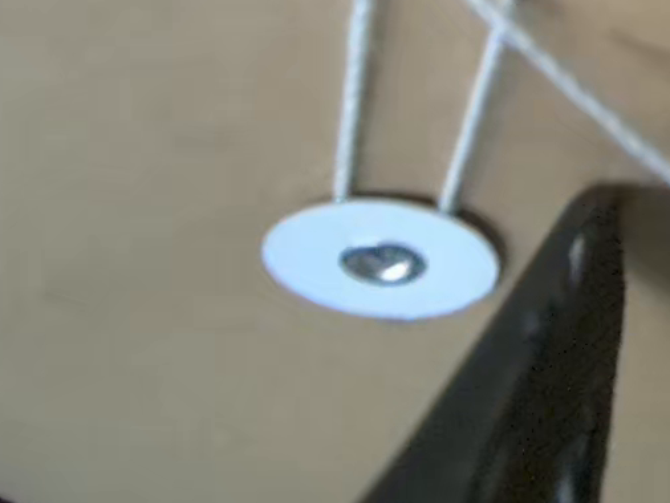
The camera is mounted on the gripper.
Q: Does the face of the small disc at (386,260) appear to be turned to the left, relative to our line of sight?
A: Yep.
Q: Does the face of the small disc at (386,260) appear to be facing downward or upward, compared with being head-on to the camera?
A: Down.
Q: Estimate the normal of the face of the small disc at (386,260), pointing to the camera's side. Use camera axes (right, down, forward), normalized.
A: (-0.38, 0.83, -0.40)
